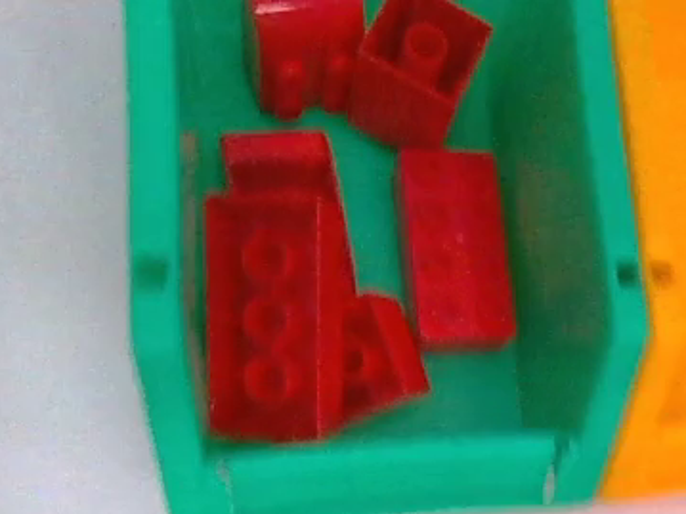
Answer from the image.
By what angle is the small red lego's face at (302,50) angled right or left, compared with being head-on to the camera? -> 11 degrees right
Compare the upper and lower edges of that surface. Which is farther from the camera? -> lower
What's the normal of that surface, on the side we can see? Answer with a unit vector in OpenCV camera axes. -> x=0.19, y=0.80, z=-0.57
